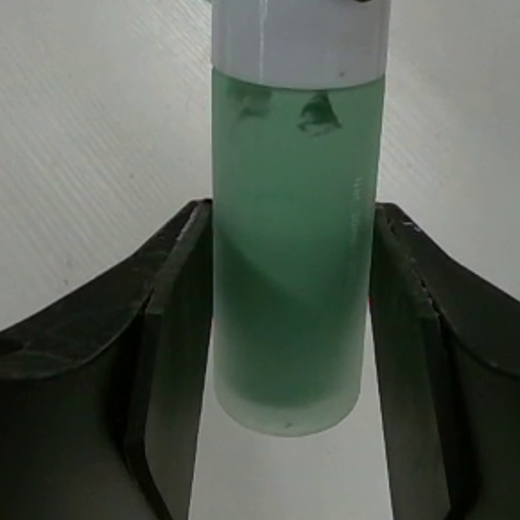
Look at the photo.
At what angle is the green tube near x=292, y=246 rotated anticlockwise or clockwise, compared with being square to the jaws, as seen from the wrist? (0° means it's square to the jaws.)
Clockwise by 3°.
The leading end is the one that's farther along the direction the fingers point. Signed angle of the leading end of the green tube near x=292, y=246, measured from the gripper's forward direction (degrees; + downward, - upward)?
-63
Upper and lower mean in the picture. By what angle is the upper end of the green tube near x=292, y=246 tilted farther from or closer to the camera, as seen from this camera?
Closer by 34°.
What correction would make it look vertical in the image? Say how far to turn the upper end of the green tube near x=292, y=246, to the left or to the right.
Turn it left by 2°.
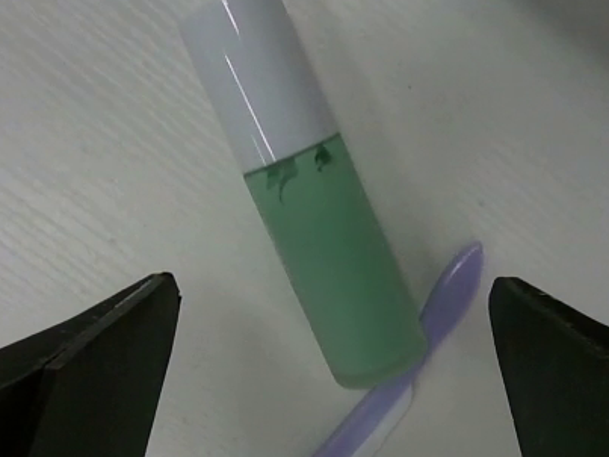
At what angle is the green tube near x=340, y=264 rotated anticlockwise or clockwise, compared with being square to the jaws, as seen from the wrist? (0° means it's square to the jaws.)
Anticlockwise by 27°.
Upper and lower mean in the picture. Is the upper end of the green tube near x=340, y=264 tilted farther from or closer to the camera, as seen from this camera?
Closer.
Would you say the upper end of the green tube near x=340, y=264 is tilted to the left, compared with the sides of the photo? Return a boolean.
True
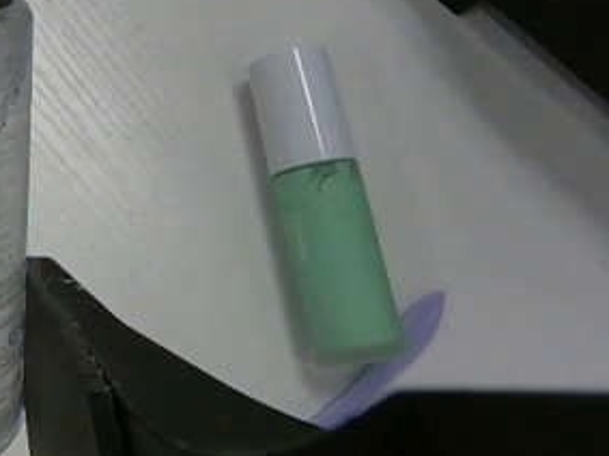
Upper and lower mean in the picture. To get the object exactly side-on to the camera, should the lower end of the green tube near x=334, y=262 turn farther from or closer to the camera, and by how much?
Turn it farther from the camera by 1°.
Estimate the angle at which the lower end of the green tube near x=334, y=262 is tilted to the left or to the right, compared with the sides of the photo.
Right by 12°.
